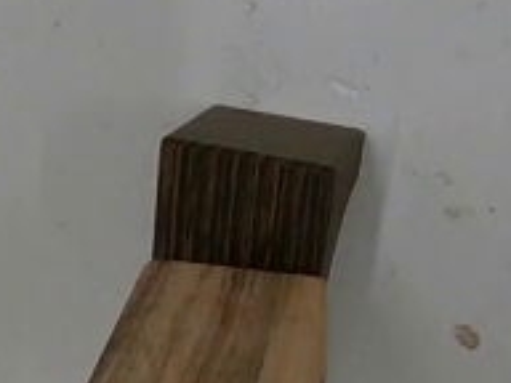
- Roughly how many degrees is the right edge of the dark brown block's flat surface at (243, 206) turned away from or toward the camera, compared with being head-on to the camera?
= 13° toward
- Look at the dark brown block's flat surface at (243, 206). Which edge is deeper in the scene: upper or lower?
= lower
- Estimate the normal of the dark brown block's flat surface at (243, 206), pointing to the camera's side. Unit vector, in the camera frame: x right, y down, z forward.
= (-0.21, 0.16, -0.96)
